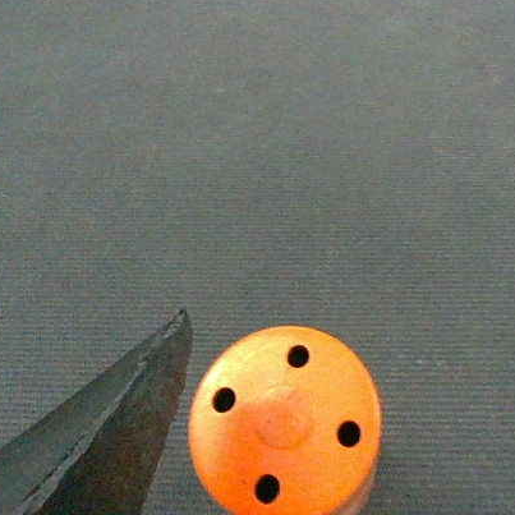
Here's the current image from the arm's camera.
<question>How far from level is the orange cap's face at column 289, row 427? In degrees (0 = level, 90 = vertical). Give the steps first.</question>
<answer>Normal (right, down, forward): [-0.09, -0.56, -0.82]
Up: [-0.16, -0.55, -0.82]
Result: 4°</answer>
